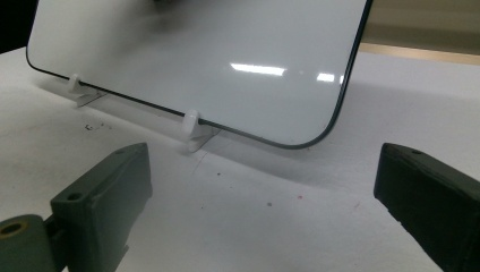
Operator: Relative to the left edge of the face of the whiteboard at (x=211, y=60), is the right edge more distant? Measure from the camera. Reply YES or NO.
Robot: NO
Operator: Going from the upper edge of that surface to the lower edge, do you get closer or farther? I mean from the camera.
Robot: closer
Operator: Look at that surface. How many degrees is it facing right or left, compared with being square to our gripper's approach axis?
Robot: left by 26°
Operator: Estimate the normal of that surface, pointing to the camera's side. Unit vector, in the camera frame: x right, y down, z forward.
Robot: (-0.41, -0.07, -0.91)
